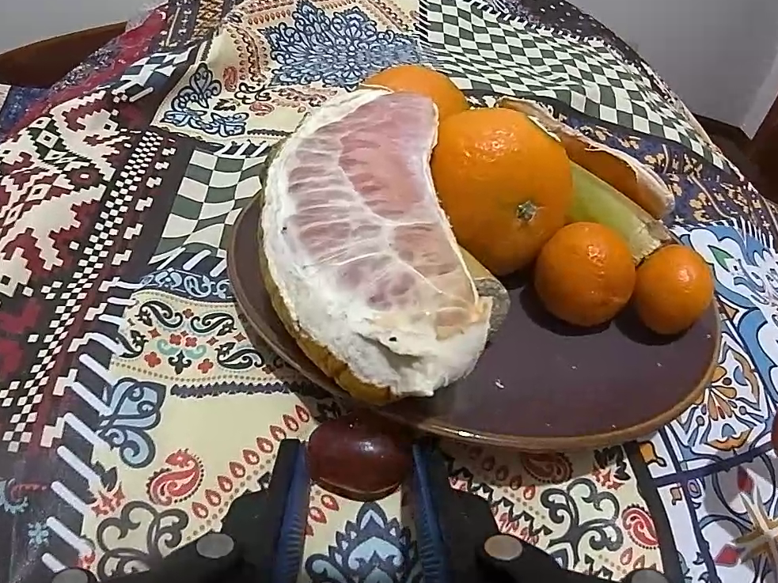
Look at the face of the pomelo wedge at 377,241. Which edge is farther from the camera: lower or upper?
Upper

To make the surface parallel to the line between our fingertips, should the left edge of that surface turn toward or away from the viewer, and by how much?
Turn it 2° away from the viewer

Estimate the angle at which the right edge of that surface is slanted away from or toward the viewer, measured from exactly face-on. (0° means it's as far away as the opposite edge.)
6° away

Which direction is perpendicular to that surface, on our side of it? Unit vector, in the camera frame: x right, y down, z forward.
(0.10, -0.59, -0.80)

